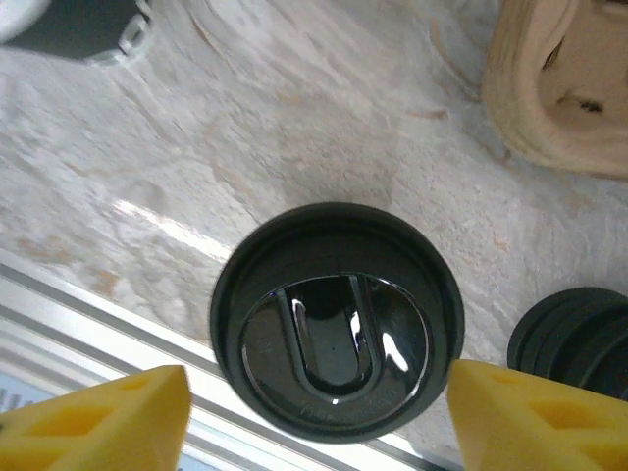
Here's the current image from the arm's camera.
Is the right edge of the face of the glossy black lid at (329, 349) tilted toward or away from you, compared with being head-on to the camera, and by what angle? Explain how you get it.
Normal (right, down, forward): [-0.07, 0.29, -0.96]
Result: Toward by 2 degrees.
